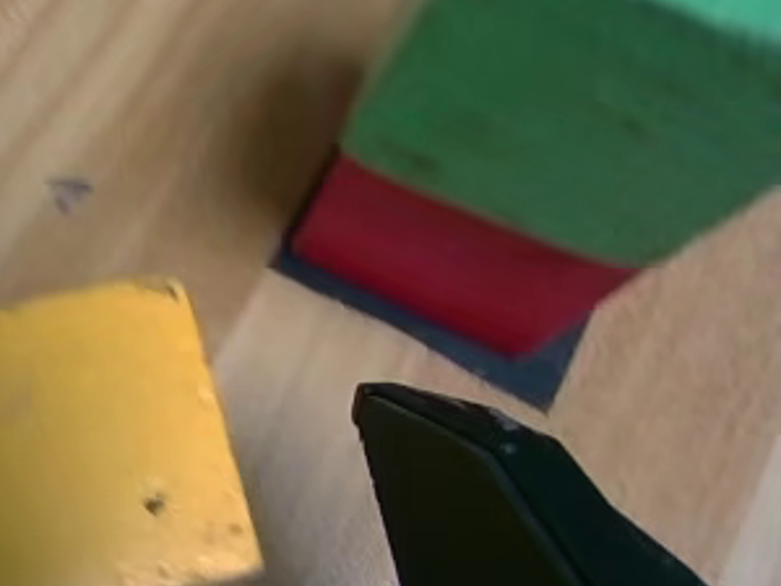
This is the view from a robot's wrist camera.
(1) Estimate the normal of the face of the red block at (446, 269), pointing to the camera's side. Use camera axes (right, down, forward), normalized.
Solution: (-0.36, 0.81, -0.47)
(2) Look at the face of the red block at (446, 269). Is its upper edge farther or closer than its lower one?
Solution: Closer.
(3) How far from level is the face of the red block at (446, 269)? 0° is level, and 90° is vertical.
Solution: 87 degrees.
